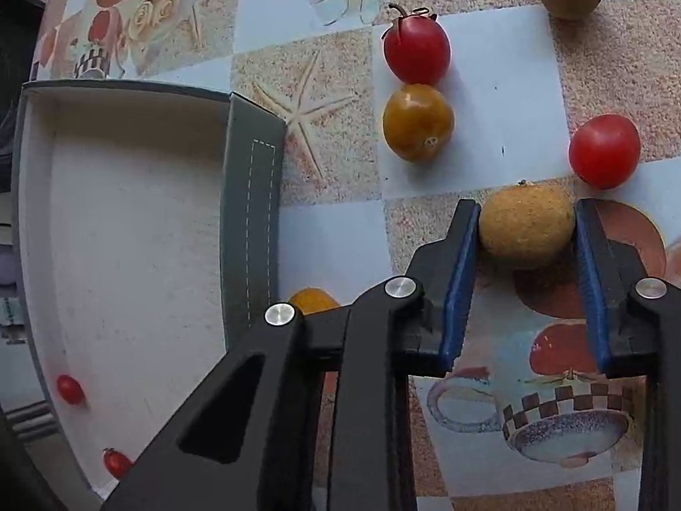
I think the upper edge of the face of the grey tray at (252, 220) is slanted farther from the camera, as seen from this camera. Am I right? No
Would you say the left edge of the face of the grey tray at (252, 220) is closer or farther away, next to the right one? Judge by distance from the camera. Closer
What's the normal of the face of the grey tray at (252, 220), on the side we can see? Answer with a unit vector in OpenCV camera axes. x=0.94, y=0.10, z=-0.34
